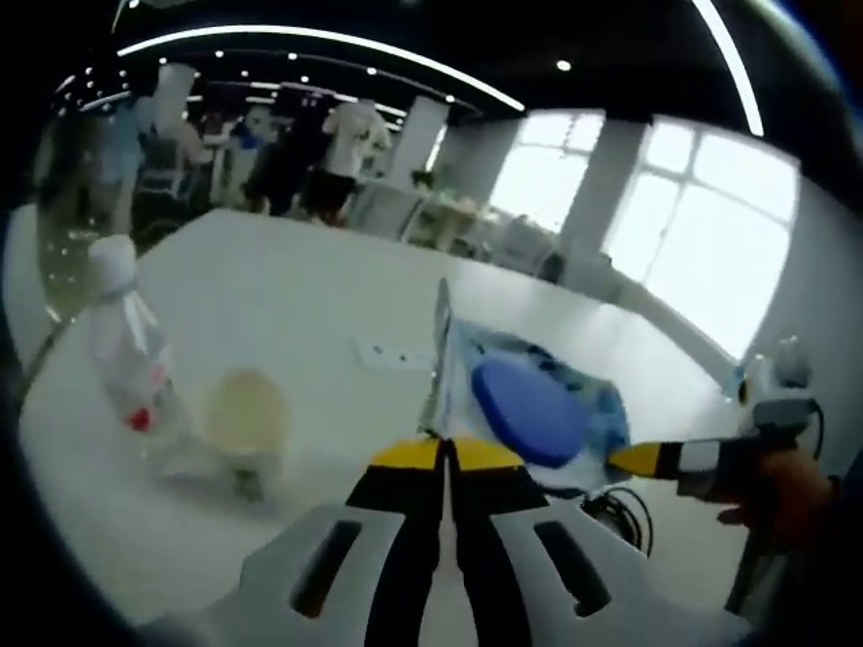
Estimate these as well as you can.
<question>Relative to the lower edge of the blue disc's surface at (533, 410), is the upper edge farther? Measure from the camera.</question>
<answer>Yes</answer>
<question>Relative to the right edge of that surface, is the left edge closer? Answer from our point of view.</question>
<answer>Yes</answer>
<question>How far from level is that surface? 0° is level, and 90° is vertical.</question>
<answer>15 degrees</answer>
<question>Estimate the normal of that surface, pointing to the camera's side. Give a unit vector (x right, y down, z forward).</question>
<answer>x=0.49, y=-0.66, z=-0.58</answer>
